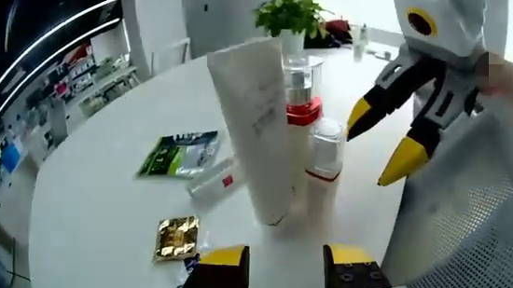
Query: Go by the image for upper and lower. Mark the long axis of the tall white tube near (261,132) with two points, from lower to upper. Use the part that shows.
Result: (279,224) and (245,41)
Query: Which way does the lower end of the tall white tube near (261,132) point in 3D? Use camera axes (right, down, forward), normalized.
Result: x=0.18, y=0.82, z=0.54
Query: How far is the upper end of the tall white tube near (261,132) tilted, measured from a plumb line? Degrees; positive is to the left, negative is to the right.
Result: 2
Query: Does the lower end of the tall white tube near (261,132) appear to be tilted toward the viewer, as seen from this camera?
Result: Nope
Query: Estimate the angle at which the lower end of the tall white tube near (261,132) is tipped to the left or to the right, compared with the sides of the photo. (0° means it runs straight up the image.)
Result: Right by 11°
